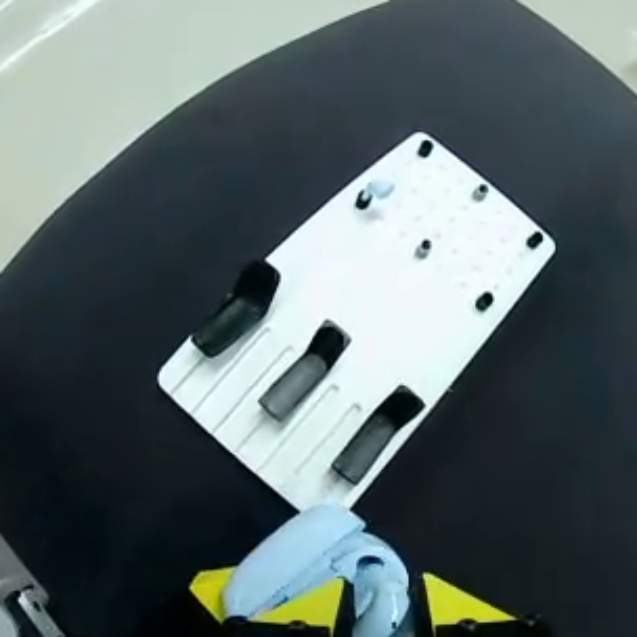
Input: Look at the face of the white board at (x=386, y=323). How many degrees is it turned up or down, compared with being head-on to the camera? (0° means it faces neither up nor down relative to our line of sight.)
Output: Up by 19 deg
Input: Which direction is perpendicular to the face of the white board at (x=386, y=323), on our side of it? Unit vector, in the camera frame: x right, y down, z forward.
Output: x=0.05, y=-0.33, z=-0.94
